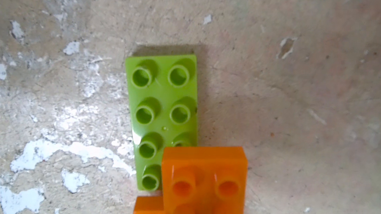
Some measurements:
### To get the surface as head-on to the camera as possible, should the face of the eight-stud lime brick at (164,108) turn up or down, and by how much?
turn it 14° up

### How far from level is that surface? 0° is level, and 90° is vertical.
4°

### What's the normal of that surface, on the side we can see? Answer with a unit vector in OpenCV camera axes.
[0.02, 0.23, -0.97]

